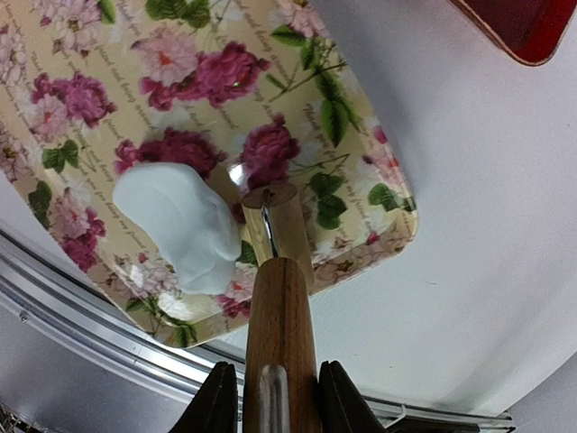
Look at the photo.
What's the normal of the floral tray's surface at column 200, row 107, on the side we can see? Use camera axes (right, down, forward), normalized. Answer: [0.02, 0.46, -0.89]
